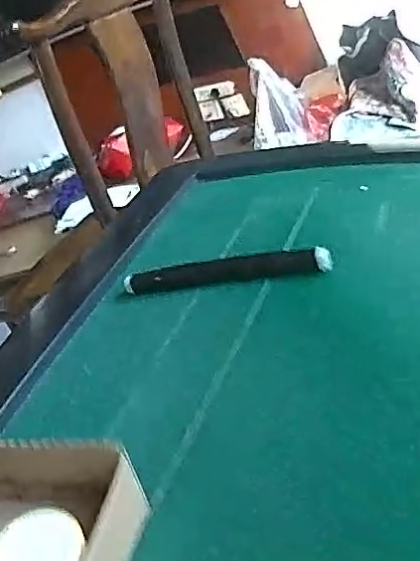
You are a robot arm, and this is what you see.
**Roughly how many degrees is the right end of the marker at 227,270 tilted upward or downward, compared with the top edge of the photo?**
Upward by 8 degrees.

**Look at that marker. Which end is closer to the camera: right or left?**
The right end.

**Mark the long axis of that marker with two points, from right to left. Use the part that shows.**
332,259 and 122,287

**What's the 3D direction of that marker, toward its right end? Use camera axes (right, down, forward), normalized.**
(0.90, -0.15, -0.40)

